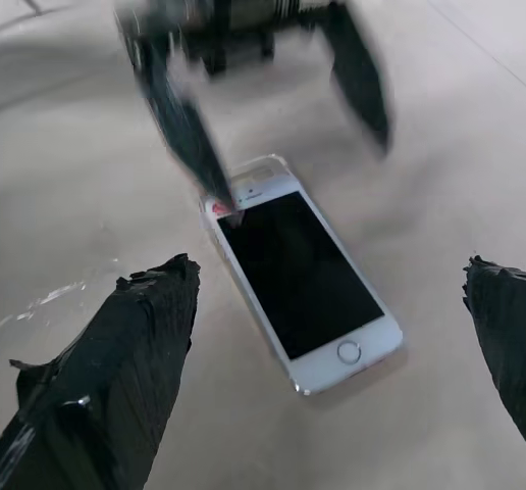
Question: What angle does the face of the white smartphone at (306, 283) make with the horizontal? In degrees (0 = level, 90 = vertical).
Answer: 2°.

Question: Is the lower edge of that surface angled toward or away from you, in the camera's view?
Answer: Toward me.

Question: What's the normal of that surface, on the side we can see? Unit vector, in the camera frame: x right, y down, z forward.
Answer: (-0.04, -0.52, -0.85)

